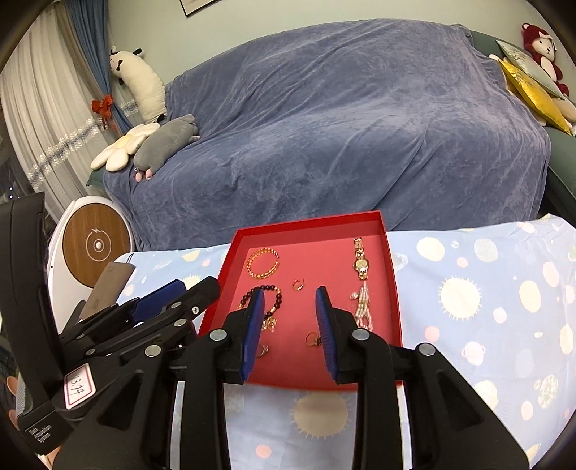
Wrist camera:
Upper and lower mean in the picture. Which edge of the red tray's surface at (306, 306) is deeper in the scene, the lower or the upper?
Upper

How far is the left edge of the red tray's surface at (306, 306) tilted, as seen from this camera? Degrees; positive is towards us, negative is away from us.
-15

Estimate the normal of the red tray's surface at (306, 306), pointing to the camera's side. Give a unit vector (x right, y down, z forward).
(-0.30, -0.68, -0.67)

